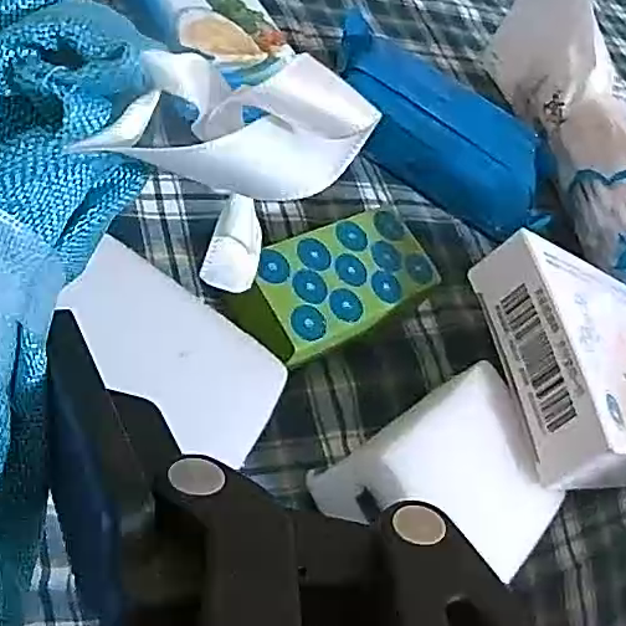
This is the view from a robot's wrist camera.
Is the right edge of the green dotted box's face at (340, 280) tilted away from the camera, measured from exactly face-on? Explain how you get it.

Normal (right, down, forward): [0.47, -0.50, -0.73]
Result: Yes.

